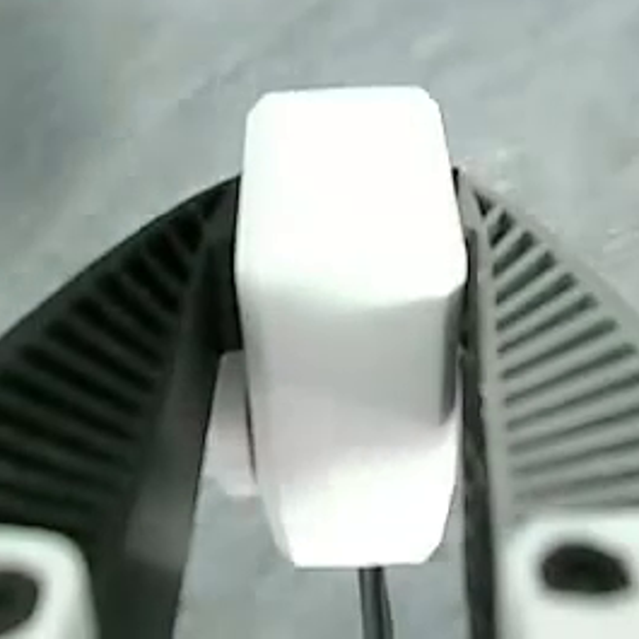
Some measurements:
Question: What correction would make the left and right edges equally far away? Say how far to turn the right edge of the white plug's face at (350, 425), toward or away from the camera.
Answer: Turn it 4 deg away from the camera.

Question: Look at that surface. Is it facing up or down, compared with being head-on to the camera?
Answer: Down.

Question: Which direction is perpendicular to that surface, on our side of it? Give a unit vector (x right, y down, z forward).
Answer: (-0.06, 0.76, -0.65)

